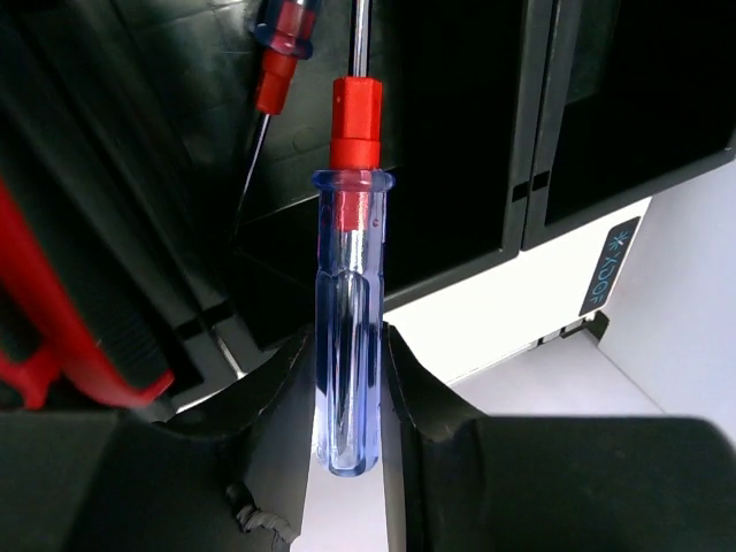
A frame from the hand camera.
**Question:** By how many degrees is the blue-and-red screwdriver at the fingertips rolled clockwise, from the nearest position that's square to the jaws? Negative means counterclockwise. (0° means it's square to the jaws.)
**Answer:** 3

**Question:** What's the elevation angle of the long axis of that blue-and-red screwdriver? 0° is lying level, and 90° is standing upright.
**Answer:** 29 degrees.

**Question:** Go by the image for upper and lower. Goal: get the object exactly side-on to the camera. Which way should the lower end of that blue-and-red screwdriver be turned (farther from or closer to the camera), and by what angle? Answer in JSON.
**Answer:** {"turn": "closer", "degrees": 8}

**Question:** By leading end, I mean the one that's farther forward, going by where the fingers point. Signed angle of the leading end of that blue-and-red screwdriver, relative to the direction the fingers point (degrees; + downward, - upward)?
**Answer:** -50

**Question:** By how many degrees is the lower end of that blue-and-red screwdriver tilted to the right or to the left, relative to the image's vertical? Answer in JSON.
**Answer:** {"direction": "left", "degrees": 3}

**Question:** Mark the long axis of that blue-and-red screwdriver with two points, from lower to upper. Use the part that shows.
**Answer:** (341, 475) and (362, 0)

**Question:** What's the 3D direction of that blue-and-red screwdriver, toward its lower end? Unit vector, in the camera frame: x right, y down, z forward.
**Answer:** [-0.05, 0.98, 0.17]

